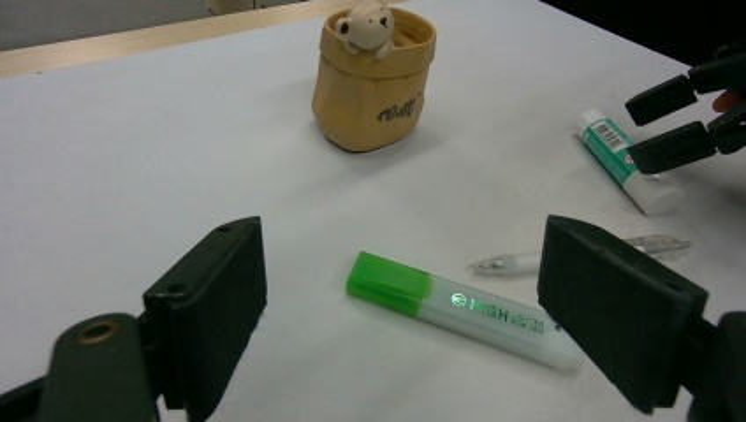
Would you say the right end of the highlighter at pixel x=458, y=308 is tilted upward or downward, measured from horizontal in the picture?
Down.
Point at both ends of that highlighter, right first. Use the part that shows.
x=585, y=353 and x=350, y=270
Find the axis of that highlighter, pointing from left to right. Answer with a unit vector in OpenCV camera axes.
[0.94, 0.30, -0.16]
